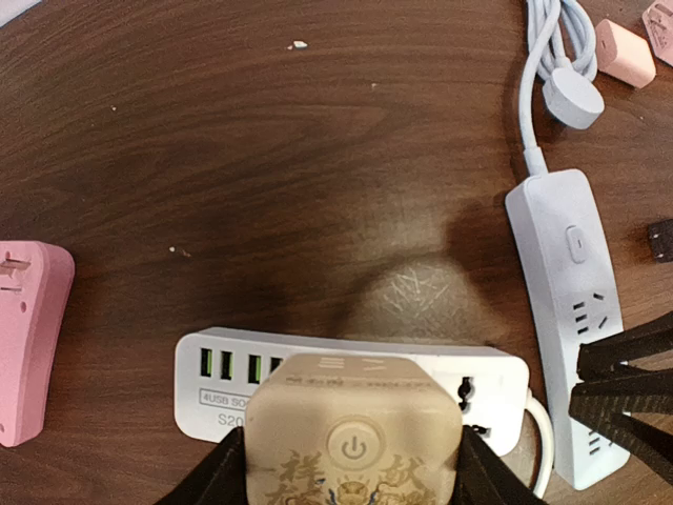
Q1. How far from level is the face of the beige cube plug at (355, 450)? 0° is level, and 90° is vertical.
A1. 2°.

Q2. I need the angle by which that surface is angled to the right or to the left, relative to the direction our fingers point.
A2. Right by 1°.

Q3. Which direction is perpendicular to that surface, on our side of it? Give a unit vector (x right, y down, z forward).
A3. x=-0.01, y=-0.15, z=-0.99

